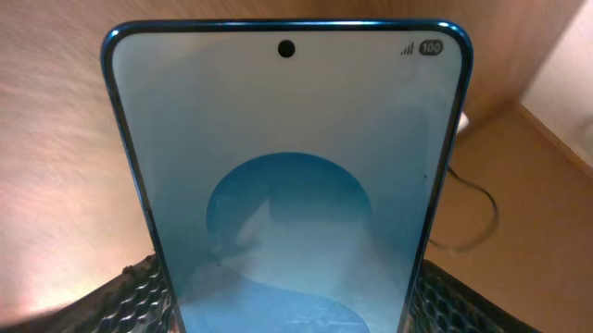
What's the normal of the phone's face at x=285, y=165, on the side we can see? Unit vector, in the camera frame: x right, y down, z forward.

x=0.00, y=0.43, z=-0.90

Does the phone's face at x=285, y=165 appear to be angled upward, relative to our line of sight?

Nope

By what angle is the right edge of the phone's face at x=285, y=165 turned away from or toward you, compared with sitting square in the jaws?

0°

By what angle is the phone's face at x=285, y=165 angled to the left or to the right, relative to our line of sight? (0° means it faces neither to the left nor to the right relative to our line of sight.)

To the left by 2°

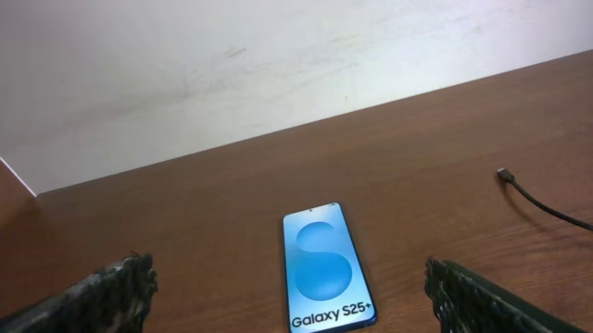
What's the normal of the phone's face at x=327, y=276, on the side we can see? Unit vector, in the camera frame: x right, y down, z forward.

x=-0.25, y=-0.83, z=-0.50

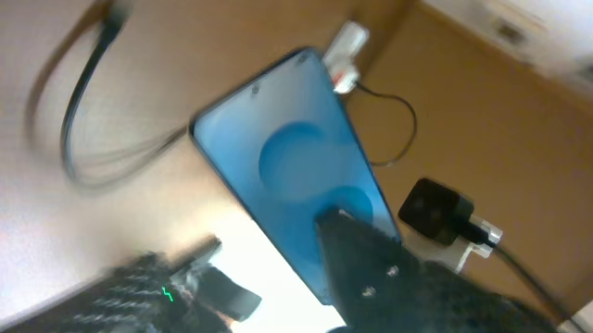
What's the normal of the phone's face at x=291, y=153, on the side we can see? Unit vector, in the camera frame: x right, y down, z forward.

x=0.41, y=0.30, z=-0.86

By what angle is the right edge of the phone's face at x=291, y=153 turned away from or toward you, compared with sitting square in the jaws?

Away from me by 25°

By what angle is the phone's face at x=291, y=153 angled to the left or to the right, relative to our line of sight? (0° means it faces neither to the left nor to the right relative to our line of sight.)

To the right by 24°

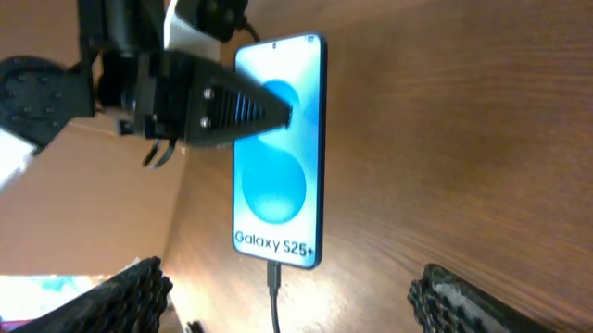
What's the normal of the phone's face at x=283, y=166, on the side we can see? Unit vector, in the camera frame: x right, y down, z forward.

x=-0.49, y=0.03, z=-0.87

